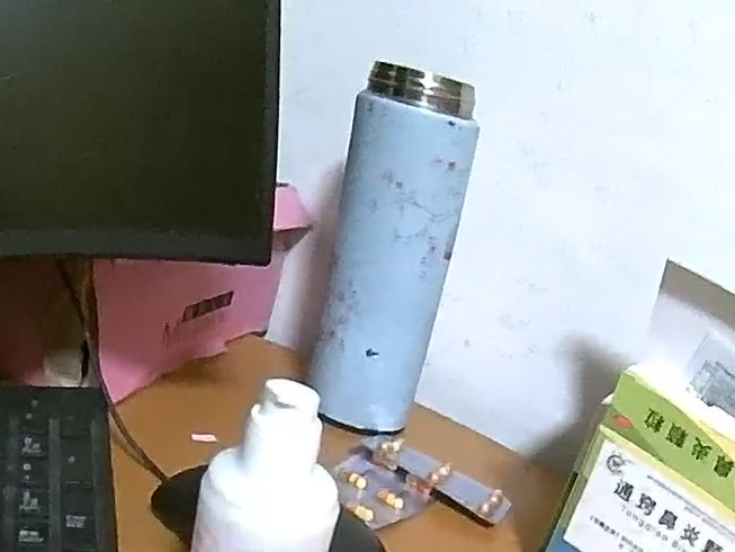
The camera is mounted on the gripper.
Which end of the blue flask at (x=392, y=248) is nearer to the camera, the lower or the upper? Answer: Upper.
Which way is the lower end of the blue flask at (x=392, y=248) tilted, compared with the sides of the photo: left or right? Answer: Left.
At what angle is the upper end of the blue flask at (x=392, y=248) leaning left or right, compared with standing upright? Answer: 0 degrees.
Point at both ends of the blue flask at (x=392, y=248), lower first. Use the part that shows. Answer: (x=351, y=427) and (x=425, y=70)
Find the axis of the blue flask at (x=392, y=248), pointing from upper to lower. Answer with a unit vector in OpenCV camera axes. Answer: (-0.22, 0.94, 0.24)
